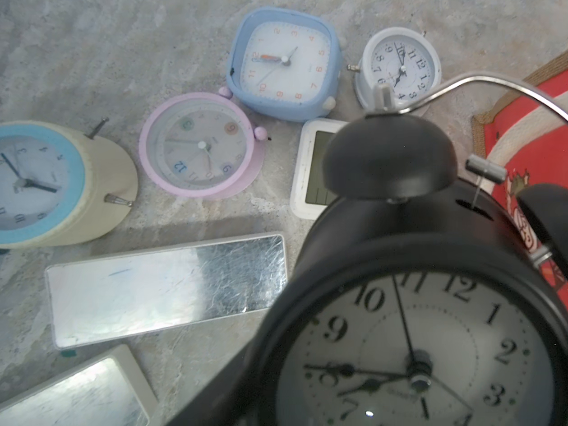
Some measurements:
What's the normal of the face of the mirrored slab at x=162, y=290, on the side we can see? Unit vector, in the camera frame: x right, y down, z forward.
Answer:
(-0.15, 0.12, -0.98)
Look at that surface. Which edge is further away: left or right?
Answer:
Left.
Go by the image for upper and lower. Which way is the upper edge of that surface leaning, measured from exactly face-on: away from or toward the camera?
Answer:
Toward.
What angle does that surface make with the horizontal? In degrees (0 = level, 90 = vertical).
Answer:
8 deg.
